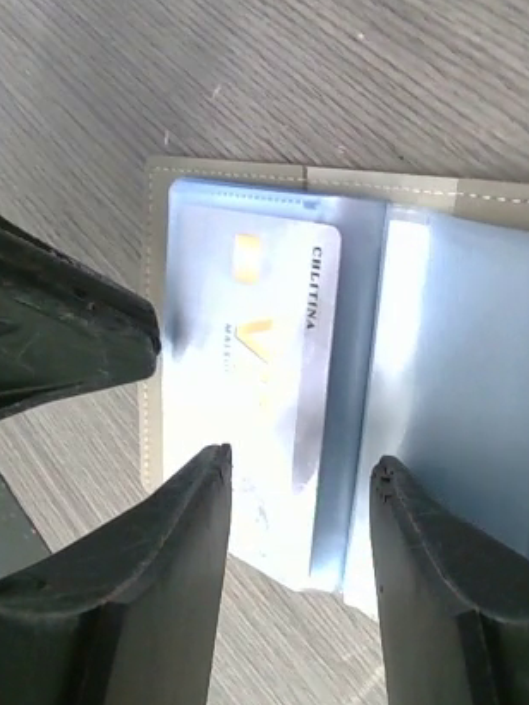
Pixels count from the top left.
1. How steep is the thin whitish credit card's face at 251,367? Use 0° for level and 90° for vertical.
2 degrees
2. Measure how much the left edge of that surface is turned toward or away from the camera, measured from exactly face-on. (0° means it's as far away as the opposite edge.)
45 degrees away
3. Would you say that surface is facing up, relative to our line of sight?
no
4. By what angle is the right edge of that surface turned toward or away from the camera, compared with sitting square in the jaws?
40 degrees toward
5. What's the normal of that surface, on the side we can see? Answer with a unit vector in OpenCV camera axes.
(-0.69, 0.12, -0.72)
